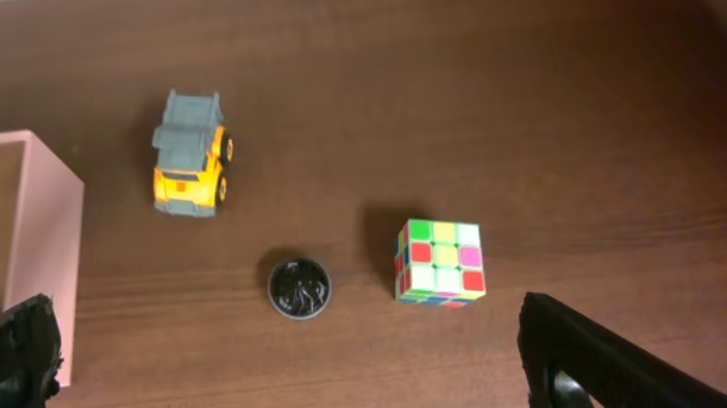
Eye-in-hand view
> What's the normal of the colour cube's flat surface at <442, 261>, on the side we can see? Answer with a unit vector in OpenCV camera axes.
[0.14, -0.37, -0.92]
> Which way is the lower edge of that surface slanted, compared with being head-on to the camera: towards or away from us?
Towards.
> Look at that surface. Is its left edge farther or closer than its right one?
Closer.
